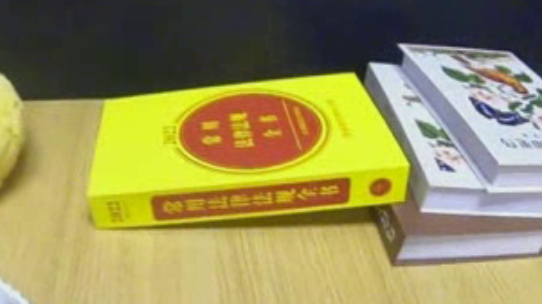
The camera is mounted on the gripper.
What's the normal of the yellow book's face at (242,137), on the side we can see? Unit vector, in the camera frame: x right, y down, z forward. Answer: [-0.04, -0.81, -0.59]
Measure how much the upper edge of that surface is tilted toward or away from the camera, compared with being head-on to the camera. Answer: 55° away from the camera
